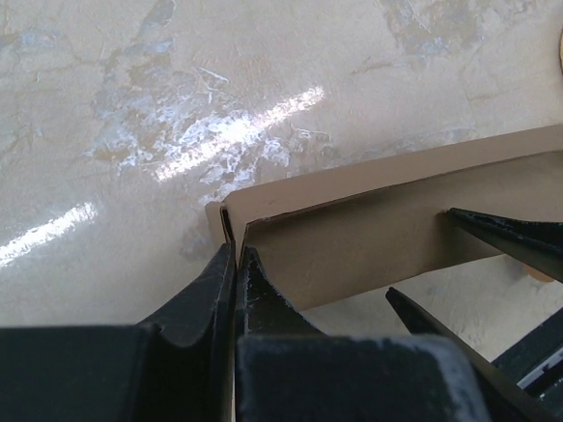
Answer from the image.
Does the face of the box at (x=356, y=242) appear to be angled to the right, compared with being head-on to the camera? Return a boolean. True
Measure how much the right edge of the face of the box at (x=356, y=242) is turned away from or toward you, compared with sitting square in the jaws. Away from me by 11 degrees.
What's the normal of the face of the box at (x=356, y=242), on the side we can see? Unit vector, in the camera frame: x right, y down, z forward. (0.26, -0.03, -0.97)
